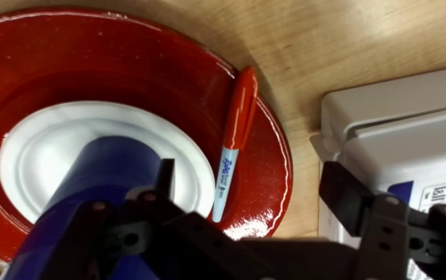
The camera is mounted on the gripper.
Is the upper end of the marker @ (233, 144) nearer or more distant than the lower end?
Nearer

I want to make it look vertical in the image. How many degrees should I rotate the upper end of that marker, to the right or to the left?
Turn it left by 14 degrees

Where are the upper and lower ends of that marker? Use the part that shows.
(253, 66) and (213, 221)

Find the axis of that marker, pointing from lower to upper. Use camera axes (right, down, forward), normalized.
x=0.17, y=-0.75, z=-0.64

